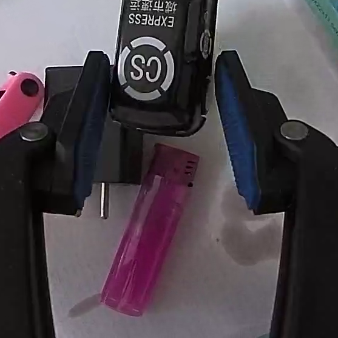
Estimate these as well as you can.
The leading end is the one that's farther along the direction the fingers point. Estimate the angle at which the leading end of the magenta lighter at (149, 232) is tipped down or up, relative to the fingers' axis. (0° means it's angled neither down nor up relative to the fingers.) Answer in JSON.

{"direction": "up", "degrees": 45}

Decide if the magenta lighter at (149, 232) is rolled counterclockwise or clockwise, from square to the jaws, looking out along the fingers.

Clockwise.

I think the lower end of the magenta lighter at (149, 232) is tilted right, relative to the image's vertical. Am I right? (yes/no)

No.

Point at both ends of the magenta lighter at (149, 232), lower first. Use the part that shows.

(114, 311) and (181, 149)

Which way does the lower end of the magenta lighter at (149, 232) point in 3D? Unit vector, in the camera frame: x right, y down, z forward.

(-0.33, 0.94, 0.01)

